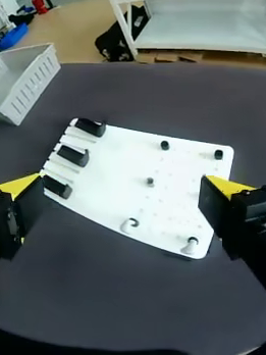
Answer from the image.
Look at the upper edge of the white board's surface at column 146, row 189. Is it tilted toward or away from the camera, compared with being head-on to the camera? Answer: away from the camera
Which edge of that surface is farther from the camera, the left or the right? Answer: the left edge
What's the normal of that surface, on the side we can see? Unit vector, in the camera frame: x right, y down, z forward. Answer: x=-0.30, y=-0.37, z=-0.88
